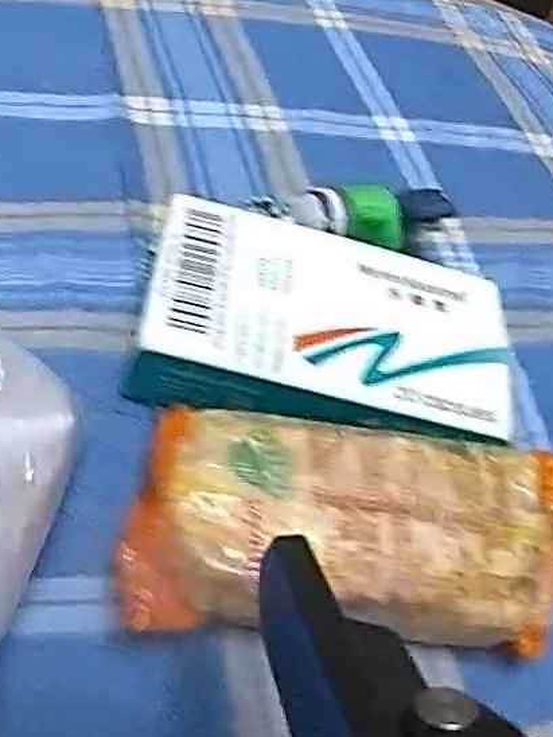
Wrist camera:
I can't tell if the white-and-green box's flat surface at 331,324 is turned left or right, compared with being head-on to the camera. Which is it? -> Right
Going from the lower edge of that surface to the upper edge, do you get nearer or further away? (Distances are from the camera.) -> Further away
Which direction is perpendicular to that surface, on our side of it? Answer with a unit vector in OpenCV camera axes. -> [0.29, -0.55, -0.78]
